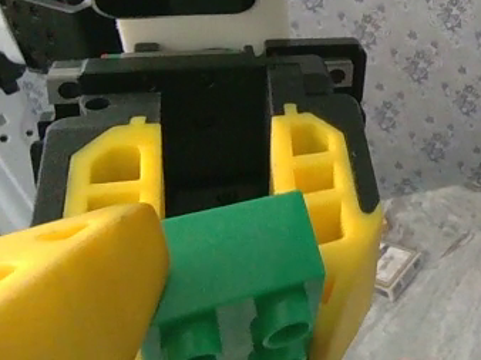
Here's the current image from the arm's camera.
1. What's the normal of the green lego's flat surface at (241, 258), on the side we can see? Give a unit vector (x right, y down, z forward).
[-0.01, -0.57, -0.82]
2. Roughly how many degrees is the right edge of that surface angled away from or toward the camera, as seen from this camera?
1° toward the camera.
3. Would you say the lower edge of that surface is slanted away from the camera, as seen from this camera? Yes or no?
No.
